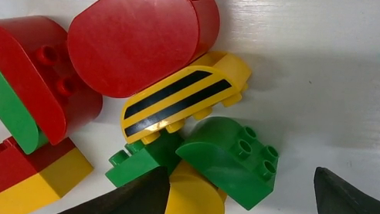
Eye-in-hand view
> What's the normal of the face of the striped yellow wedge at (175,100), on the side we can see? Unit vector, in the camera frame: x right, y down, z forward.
[-0.34, 0.37, -0.86]
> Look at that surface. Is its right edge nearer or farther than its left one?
Nearer
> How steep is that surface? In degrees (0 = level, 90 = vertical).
1 degree
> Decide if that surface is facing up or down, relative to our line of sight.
Down
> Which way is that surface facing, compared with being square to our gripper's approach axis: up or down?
Up
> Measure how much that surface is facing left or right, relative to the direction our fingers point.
10 degrees left
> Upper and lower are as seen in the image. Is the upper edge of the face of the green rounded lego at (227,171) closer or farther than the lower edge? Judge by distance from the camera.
Closer
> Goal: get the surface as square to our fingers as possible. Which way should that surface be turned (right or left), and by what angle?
Turn it 9 degrees right
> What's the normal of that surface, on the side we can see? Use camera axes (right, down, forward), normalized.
[-0.33, 0.34, -0.88]
